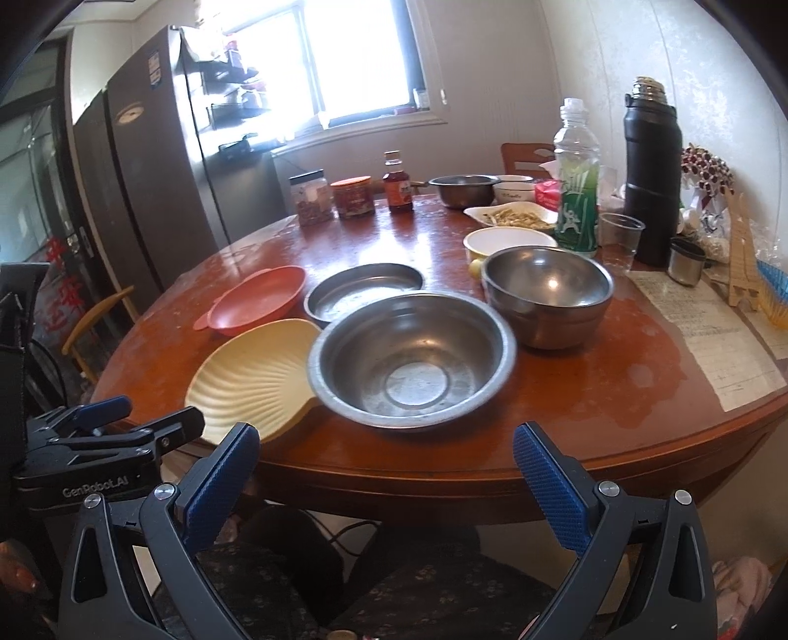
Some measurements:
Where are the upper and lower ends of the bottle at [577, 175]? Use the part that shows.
[574, 98] and [572, 252]
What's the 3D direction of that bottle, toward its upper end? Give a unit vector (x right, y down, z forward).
x=-0.10, y=-0.86, z=-0.50
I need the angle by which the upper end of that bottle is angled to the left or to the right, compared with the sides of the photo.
To the right by 1 degree
